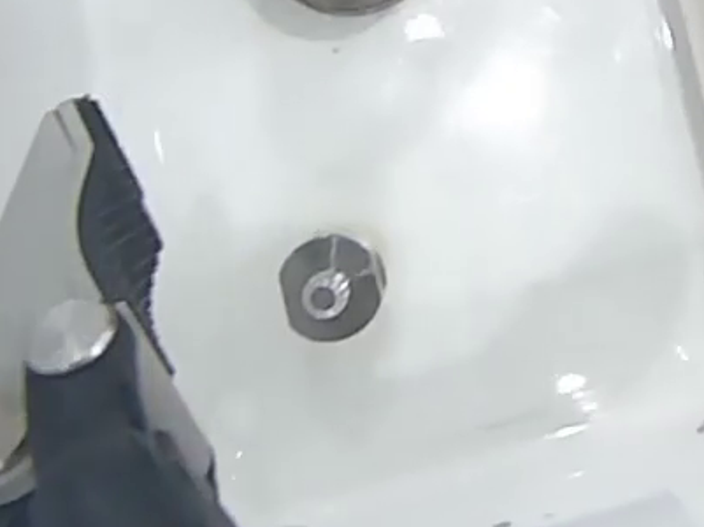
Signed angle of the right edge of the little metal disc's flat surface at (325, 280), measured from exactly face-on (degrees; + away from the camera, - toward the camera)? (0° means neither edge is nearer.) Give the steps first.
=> Normal (right, down, forward): (0.05, -0.15, -0.99)
Result: 1
